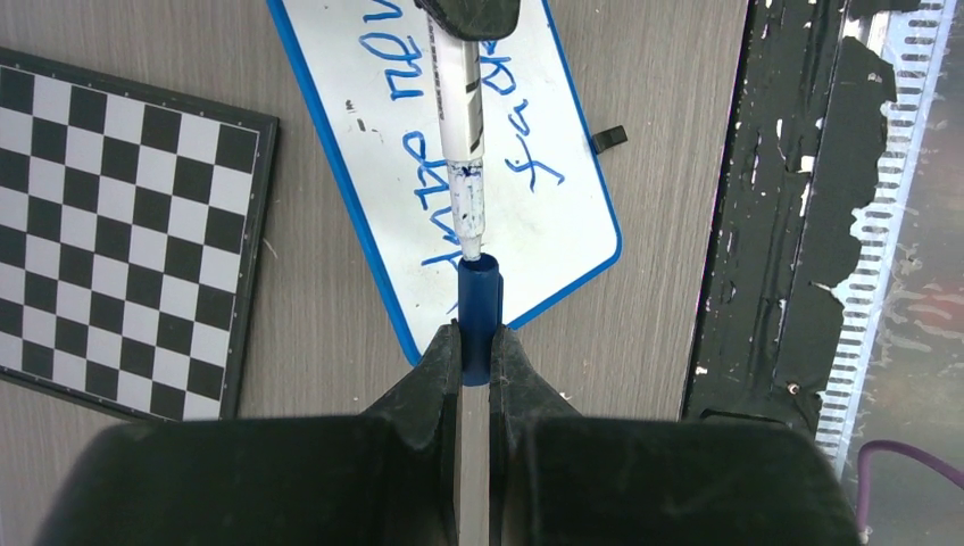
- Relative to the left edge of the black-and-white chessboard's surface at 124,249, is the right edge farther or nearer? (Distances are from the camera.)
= Nearer.
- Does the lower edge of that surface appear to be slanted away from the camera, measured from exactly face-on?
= Yes.
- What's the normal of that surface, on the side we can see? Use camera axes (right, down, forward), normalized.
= [-0.15, 0.17, -0.97]
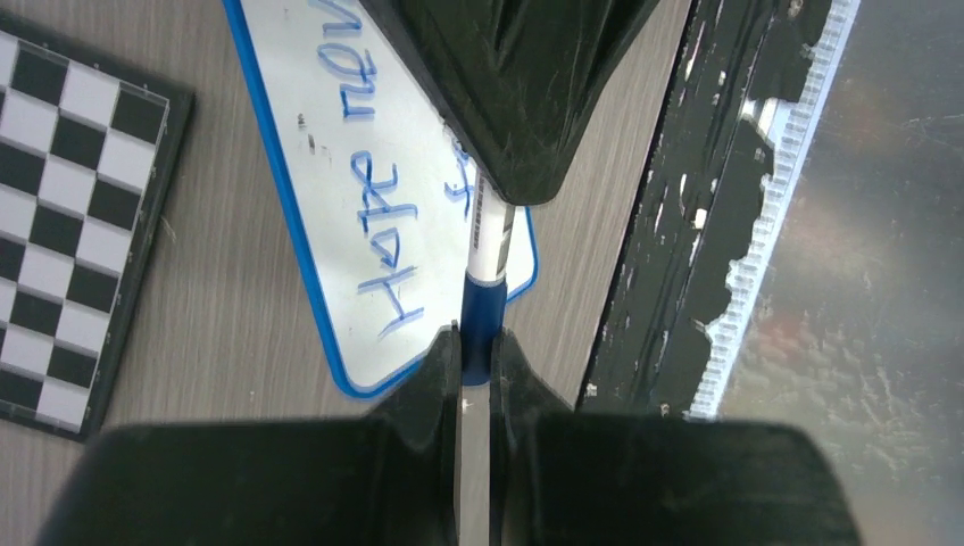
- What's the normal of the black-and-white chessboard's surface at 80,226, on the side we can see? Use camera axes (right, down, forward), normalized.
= [0.05, 0.21, -0.98]
